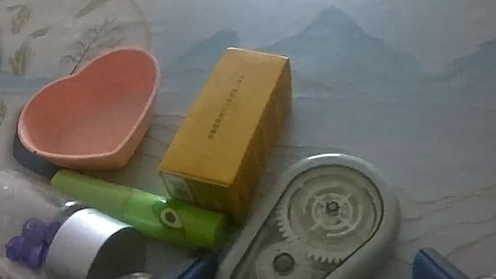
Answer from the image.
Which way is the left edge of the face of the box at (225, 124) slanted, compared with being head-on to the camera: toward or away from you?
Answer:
away
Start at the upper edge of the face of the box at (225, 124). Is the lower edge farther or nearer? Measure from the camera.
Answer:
nearer
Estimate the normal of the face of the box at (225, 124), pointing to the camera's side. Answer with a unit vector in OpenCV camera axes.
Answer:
(-0.12, -0.62, -0.77)
